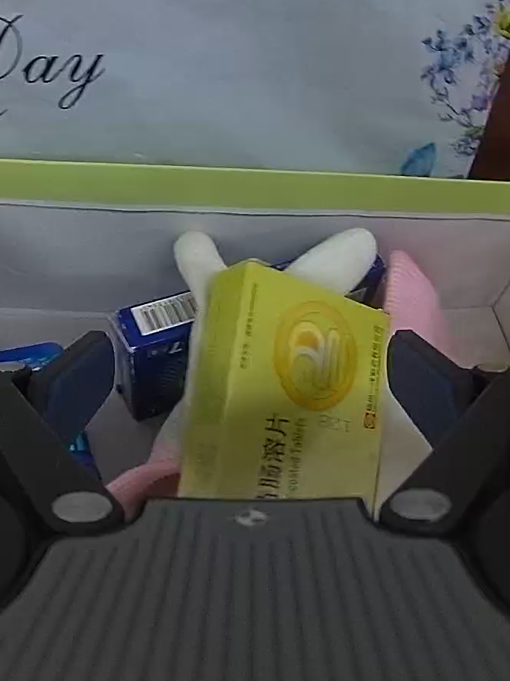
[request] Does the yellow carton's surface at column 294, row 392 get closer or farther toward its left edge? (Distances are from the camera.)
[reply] closer
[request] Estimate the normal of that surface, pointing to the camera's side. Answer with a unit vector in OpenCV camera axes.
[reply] (0.50, -0.16, -0.85)
